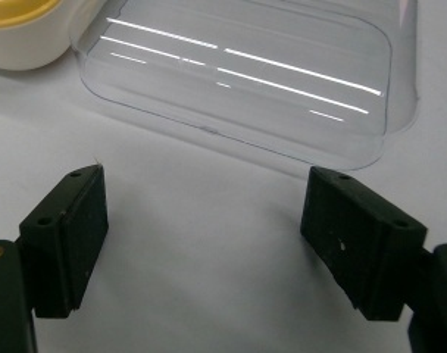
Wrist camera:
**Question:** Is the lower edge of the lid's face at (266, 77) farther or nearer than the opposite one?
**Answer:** nearer

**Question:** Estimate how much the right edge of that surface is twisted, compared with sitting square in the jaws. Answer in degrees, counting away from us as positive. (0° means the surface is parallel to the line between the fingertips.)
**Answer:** 1

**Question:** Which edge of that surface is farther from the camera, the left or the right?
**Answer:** the right edge

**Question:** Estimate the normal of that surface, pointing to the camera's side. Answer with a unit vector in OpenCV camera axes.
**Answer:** [0.15, -0.47, -0.87]

